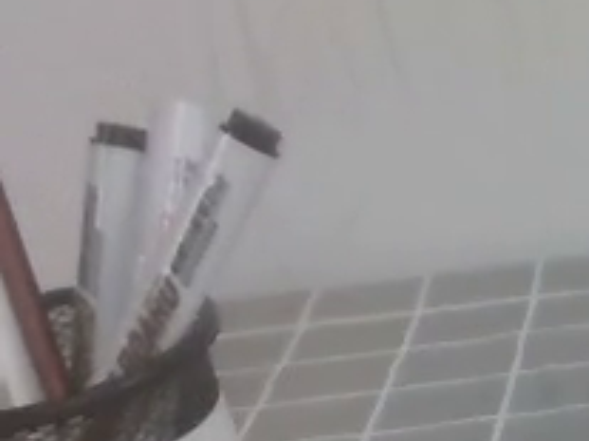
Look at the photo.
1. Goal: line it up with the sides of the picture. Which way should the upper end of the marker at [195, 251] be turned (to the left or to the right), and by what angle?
turn it 28 degrees left
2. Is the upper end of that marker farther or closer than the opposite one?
farther
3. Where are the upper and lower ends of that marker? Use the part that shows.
[263, 121] and [127, 382]
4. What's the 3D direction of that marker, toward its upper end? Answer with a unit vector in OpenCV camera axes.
(0.45, -0.87, 0.18)
